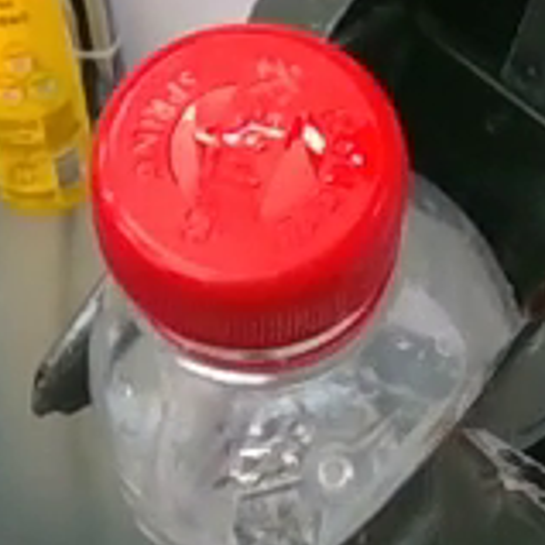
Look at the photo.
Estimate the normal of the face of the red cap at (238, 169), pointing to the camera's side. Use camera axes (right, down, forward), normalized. (-0.16, -0.38, -0.91)
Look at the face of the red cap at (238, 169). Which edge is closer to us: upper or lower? lower
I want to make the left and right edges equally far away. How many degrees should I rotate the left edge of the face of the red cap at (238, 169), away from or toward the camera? turn it 12 degrees toward the camera
